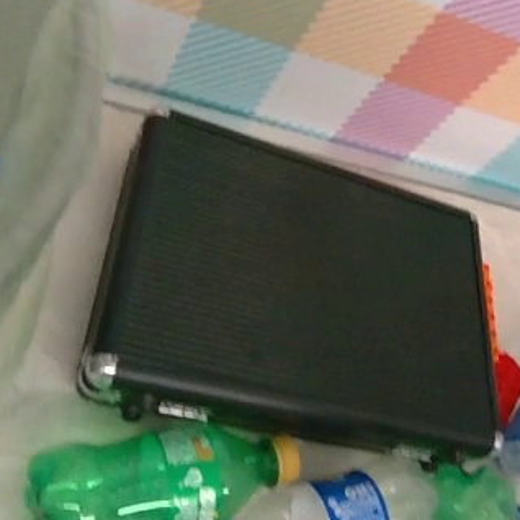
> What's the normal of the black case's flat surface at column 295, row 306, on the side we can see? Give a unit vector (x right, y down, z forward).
[0.40, -0.38, -0.83]
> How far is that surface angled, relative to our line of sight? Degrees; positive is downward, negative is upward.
-21
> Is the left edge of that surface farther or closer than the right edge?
Closer.
